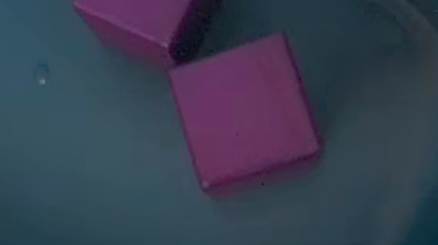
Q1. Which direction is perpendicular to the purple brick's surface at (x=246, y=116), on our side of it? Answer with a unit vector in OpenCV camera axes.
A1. (-0.07, -0.15, -0.99)

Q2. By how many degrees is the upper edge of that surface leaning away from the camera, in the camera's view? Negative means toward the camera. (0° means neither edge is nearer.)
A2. 9

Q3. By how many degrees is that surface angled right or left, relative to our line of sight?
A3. 2 degrees left.

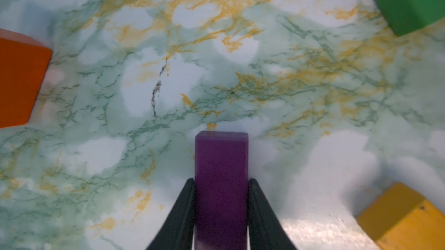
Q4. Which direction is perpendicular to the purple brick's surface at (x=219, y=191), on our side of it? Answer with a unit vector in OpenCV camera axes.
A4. (-0.07, 0.14, -0.99)

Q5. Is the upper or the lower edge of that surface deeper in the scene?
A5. Lower.

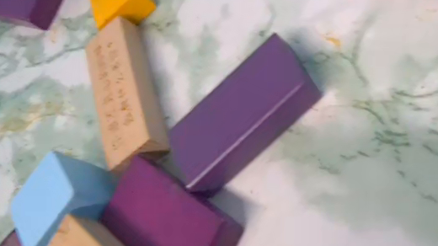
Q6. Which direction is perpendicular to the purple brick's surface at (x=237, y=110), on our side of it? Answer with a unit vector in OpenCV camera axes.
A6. (-0.57, -0.34, -0.74)

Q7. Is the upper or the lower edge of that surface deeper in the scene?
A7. Upper.

